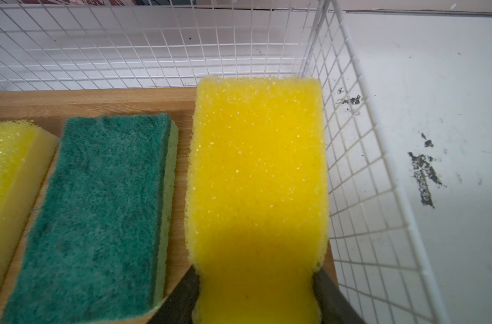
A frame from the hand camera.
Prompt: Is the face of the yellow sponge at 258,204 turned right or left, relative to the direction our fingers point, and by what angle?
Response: 1° left

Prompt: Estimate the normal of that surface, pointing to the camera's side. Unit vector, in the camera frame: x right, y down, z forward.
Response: (-0.06, -0.20, -0.98)

